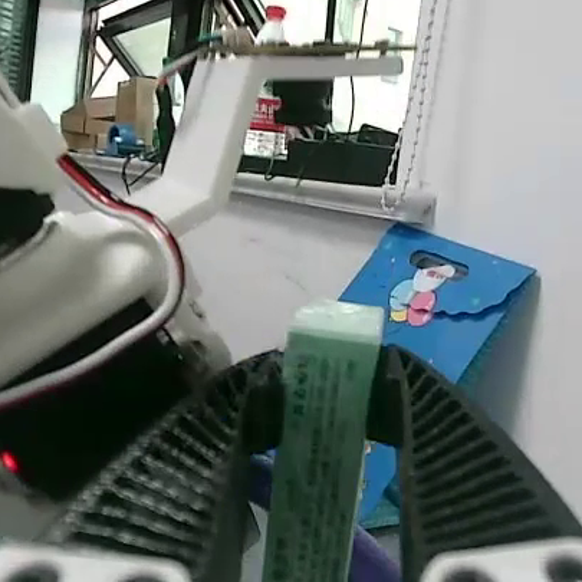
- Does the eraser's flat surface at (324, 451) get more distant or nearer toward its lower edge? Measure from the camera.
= More distant.
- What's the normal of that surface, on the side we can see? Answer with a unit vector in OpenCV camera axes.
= [-0.11, 0.26, -0.96]
